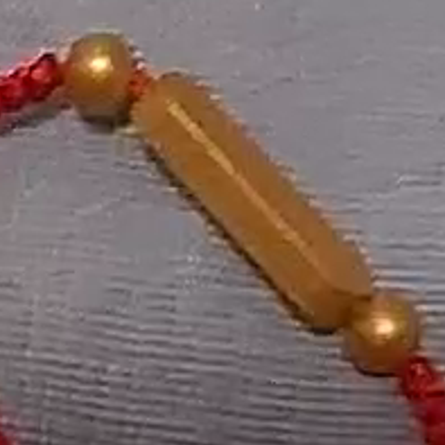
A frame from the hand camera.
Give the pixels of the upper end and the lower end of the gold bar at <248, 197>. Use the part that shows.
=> <139, 80> and <357, 313>
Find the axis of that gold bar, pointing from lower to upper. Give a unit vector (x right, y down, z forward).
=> x=-0.67, y=-0.73, z=0.14
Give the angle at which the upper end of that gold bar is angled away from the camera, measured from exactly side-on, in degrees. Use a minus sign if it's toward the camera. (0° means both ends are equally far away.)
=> 8
